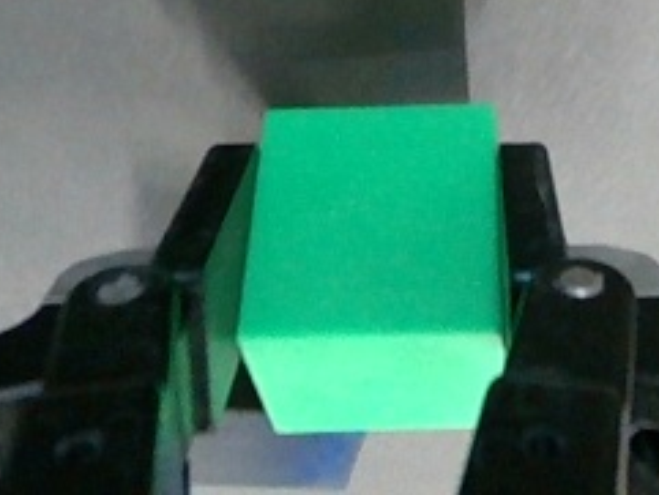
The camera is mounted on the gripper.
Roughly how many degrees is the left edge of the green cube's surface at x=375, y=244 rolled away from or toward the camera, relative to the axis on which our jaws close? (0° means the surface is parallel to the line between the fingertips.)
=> 1 degree toward
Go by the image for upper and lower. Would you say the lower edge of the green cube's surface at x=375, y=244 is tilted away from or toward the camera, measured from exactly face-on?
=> Toward
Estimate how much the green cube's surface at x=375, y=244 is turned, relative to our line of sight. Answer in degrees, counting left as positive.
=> 4
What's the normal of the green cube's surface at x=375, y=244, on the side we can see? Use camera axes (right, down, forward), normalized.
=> [-0.09, -0.46, -0.88]
